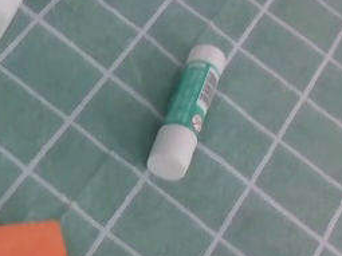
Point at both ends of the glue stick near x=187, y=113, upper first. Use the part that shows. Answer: x=213, y=46 and x=162, y=178
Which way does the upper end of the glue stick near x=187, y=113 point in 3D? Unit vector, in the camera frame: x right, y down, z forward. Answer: (0.27, -0.71, 0.65)
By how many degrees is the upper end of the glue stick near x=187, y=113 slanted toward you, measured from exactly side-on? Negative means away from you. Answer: -42
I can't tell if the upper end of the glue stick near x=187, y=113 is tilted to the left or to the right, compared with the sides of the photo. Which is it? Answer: right
